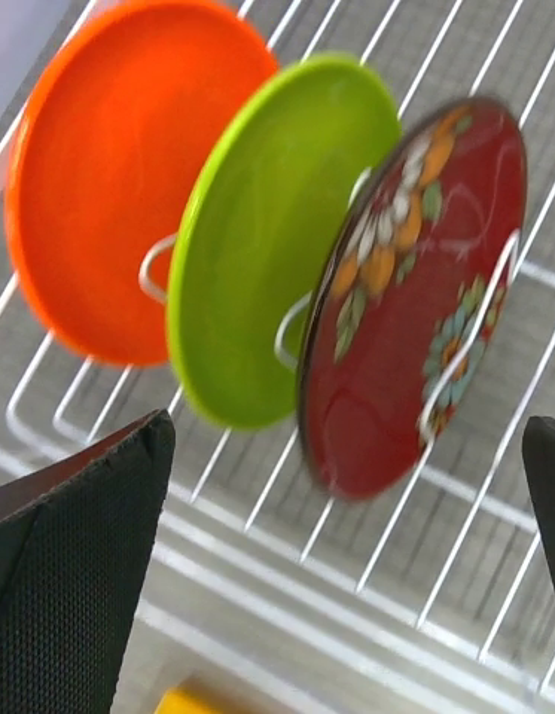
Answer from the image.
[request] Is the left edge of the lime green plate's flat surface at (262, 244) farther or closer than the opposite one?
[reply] Closer.
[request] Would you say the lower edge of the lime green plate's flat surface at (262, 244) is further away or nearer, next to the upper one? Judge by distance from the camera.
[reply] Further away.
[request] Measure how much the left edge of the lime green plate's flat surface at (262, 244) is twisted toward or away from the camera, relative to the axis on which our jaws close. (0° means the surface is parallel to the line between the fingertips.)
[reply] Toward by 56 degrees.
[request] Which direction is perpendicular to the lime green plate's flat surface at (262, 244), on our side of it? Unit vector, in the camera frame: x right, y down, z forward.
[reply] (0.76, 0.34, -0.56)
